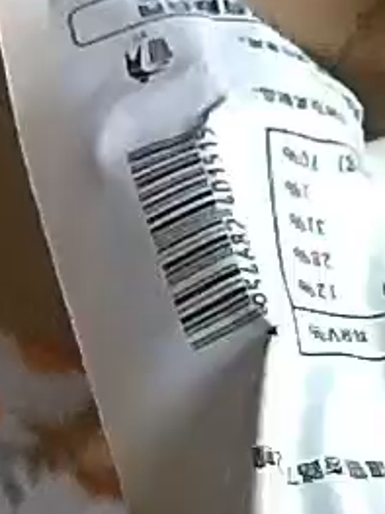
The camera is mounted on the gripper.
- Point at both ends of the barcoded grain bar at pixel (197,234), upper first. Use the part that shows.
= (162,130) and (232,339)
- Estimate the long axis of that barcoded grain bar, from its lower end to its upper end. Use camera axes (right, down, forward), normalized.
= (-0.28, -0.84, 0.47)
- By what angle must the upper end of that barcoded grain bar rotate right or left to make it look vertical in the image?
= Turn it right by 18°.
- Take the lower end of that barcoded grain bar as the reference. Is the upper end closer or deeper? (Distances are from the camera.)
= Deeper.
